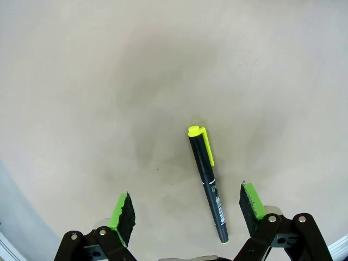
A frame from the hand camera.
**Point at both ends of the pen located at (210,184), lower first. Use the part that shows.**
(224,243) and (194,125)

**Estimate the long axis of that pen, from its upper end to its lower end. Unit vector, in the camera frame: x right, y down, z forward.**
x=0.29, y=0.91, z=0.29

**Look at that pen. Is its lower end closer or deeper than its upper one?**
Deeper

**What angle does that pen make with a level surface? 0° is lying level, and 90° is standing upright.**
0°

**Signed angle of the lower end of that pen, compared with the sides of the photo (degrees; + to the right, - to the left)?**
15

